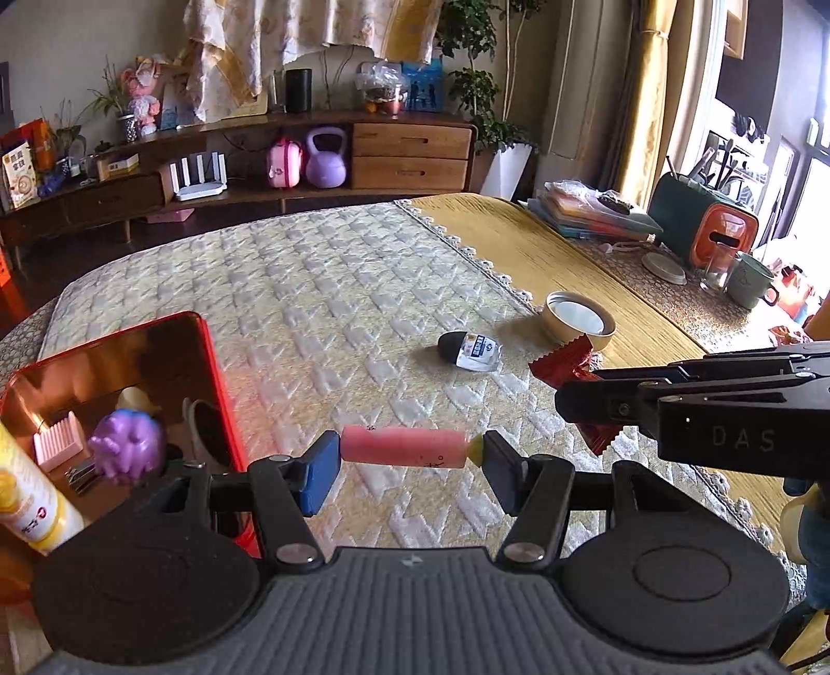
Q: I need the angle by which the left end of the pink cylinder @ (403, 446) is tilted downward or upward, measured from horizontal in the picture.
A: upward by 3°
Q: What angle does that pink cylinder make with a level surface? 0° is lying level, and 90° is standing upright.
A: 6°
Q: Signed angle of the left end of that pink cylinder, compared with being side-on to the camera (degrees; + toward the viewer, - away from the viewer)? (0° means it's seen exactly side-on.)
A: -4
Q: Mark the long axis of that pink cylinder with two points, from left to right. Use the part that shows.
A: (340, 442) and (467, 449)
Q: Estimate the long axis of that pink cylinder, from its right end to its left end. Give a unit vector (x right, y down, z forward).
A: (-1.00, -0.03, 0.05)
